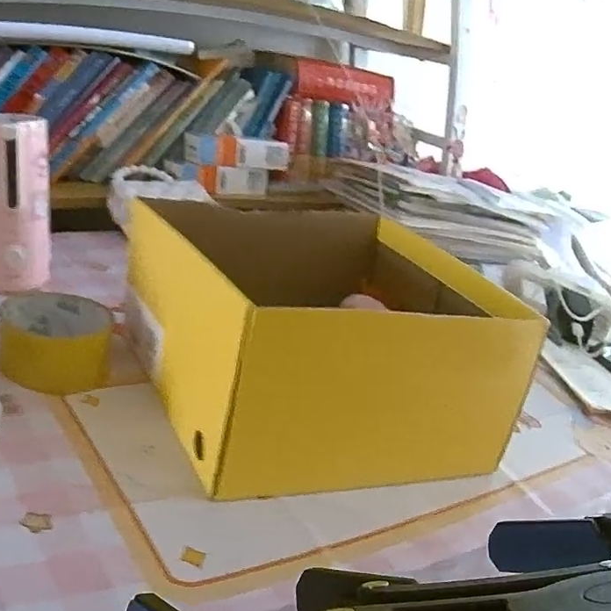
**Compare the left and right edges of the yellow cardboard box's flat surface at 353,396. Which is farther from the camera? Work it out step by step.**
Normal (right, down, forward): [0.47, 0.40, -0.79]
Result: right

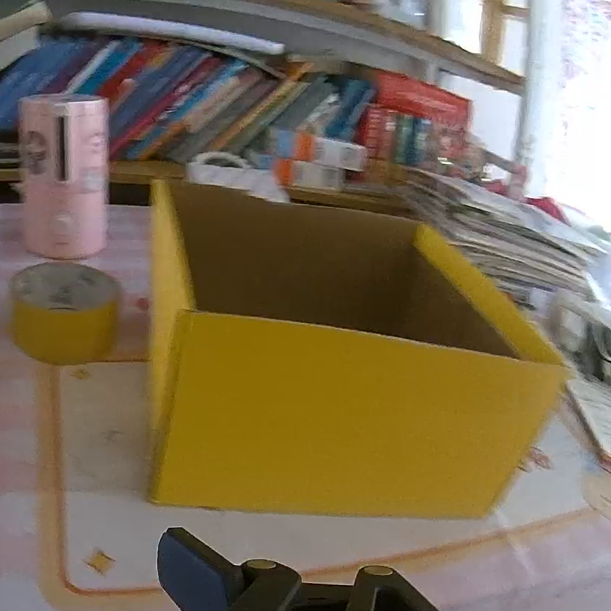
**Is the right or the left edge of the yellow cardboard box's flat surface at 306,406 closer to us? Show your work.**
Normal (right, down, forward): [0.27, 0.47, -0.84]
Result: left

